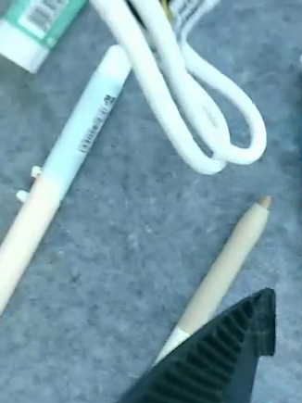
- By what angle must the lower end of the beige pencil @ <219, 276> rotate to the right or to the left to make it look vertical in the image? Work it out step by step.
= Ends: lower <164, 366>; upper <270, 196>
Result: turn it 32 degrees right
